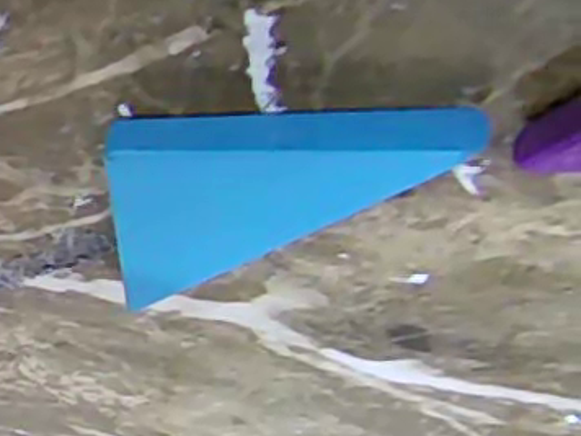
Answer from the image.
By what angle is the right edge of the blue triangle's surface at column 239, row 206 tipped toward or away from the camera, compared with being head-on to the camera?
5 degrees toward
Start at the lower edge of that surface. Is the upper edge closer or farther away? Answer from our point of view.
closer
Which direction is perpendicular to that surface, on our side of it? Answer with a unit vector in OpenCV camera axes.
x=-0.04, y=0.77, z=-0.64
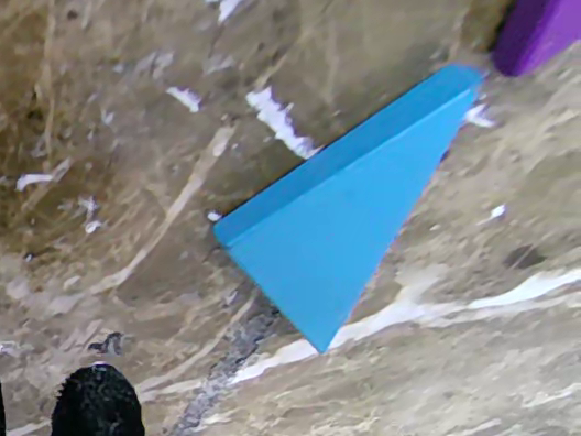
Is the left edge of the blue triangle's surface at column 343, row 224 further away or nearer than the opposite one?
nearer
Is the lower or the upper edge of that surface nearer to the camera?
upper
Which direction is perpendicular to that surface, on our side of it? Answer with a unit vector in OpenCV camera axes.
x=0.39, y=0.57, z=-0.72
